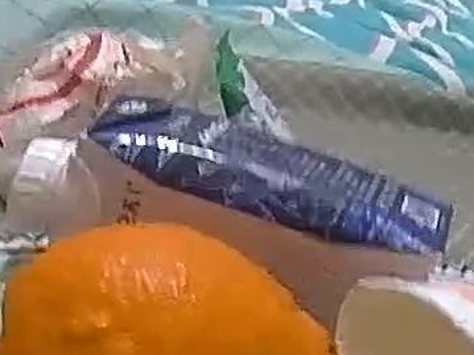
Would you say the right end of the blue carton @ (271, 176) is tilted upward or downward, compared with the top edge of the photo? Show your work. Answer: Ends: right (449, 242); left (89, 129)
Result: downward
